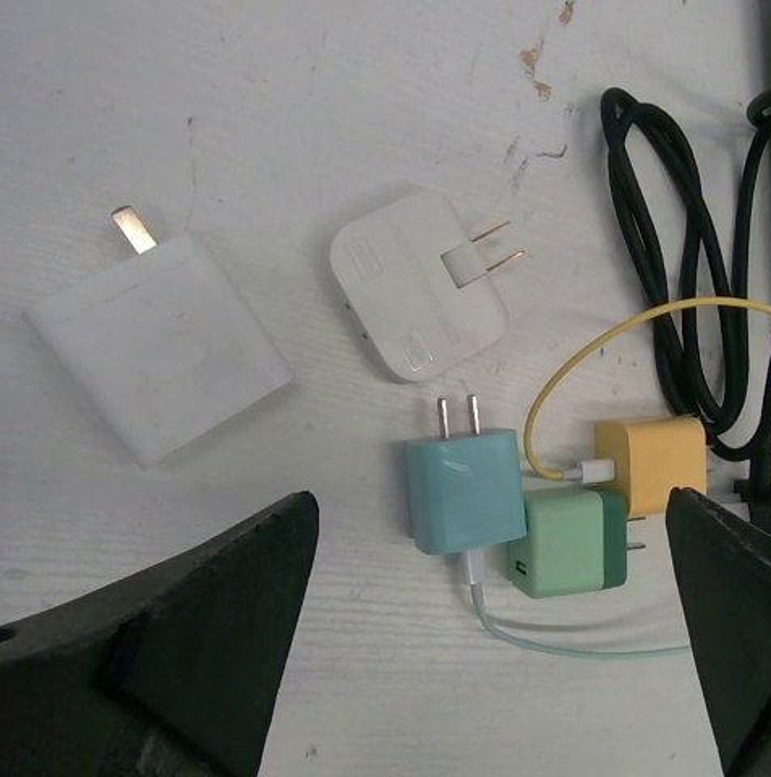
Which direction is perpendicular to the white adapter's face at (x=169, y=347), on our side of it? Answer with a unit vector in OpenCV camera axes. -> (0.24, -0.03, -0.97)
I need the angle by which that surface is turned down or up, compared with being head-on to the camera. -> 5° up
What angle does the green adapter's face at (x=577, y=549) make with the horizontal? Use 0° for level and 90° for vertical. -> 2°
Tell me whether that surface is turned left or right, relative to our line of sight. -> right
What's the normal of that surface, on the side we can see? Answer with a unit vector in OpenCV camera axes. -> (0.18, 0.01, -0.98)
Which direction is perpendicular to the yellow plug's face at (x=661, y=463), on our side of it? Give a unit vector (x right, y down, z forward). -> (0.20, -0.03, -0.98)
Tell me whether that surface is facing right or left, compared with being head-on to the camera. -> right
